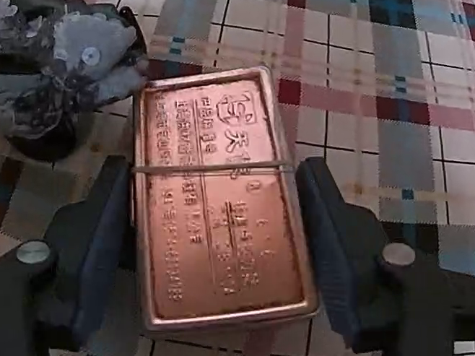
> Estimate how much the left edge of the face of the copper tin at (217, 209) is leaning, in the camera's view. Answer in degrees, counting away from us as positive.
2
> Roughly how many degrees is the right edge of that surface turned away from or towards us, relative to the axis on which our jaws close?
3 deg towards us.
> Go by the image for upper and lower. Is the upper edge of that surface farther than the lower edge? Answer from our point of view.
Yep.
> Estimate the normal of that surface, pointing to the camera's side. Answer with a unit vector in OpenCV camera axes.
(0.01, -0.44, -0.90)
